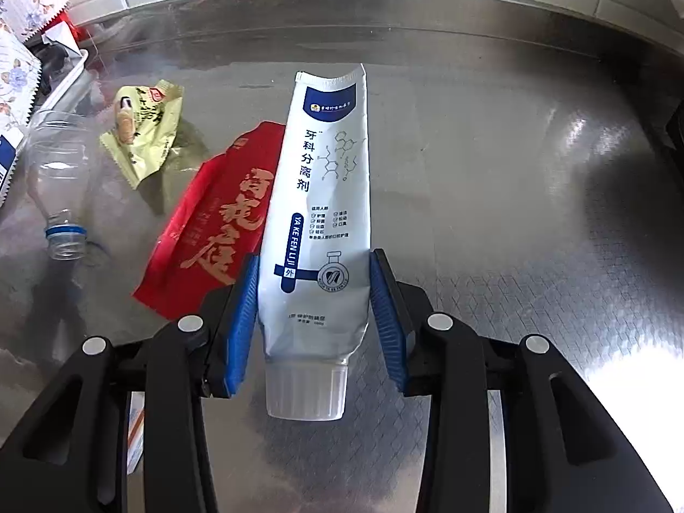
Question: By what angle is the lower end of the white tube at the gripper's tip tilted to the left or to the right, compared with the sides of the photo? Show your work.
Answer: Ends: lower (300,420); upper (331,63)
Result: to the left by 5°

